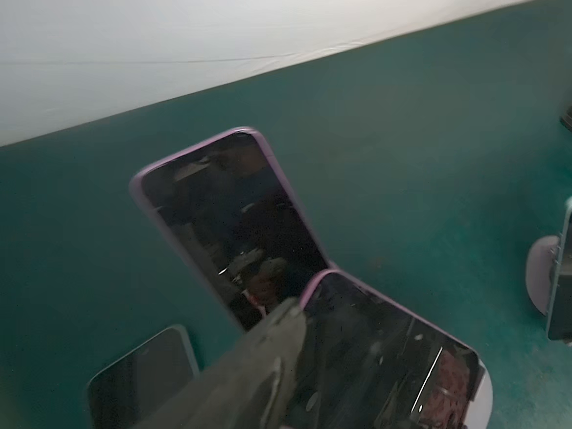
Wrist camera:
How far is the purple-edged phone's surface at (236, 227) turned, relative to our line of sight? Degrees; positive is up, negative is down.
-23
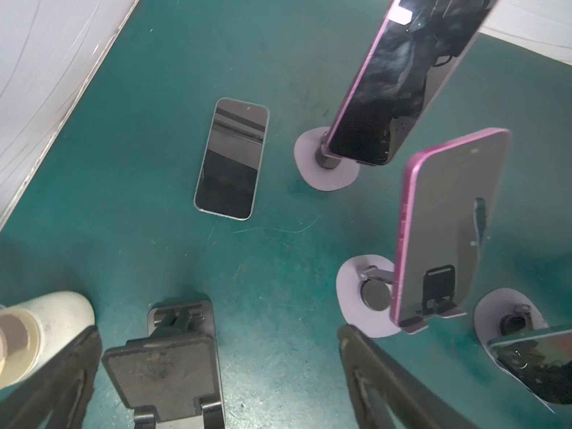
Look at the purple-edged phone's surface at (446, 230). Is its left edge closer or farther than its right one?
closer
